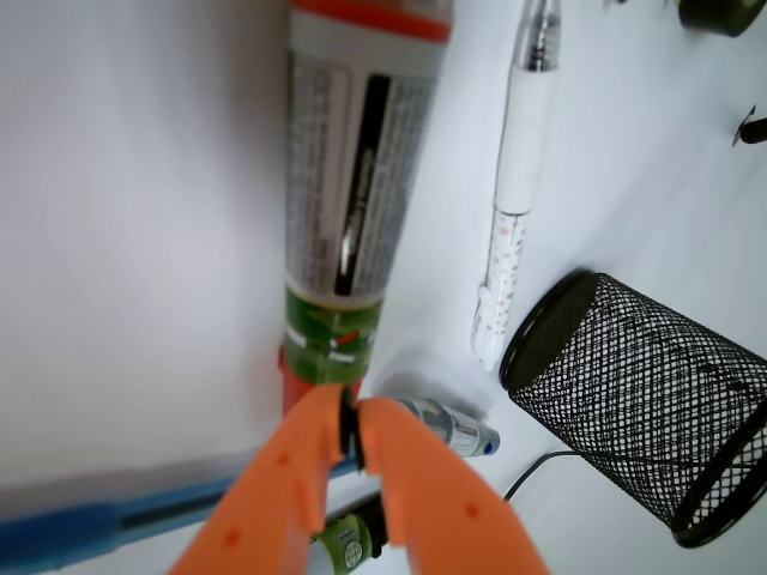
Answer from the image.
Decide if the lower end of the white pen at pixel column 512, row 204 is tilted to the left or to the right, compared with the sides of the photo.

to the left

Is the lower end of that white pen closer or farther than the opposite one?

farther

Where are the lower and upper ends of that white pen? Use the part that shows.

column 484, row 369 and column 547, row 0

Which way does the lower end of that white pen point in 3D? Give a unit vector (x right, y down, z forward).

[0.07, 0.73, 0.67]

